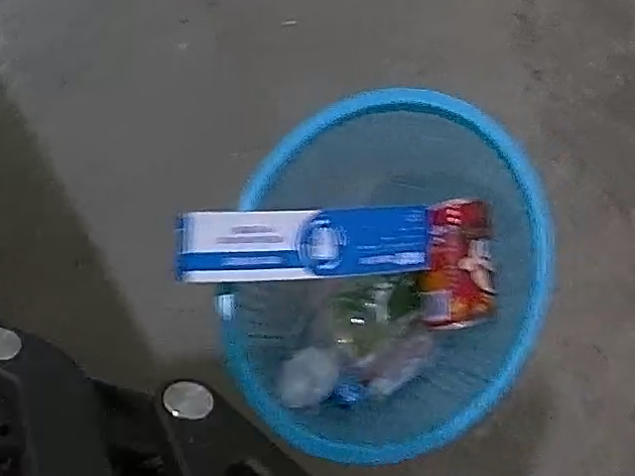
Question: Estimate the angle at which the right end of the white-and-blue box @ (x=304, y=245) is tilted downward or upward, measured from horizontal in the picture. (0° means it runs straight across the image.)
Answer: Upward by 4 degrees.

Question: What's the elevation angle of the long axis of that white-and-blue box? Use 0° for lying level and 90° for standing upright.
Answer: 30 degrees.

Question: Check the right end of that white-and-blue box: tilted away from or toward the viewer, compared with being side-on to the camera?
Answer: Away from the viewer.

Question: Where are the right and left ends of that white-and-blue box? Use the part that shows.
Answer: (x=428, y=233) and (x=176, y=250)

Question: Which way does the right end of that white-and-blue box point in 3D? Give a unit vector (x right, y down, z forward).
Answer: [0.90, -0.02, 0.43]

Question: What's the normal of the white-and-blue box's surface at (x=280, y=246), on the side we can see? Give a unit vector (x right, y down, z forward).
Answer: [0.44, -0.01, -0.90]

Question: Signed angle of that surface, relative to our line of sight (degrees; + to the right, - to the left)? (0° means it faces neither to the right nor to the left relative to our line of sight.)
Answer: 23

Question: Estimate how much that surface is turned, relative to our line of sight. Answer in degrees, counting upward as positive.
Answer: 0

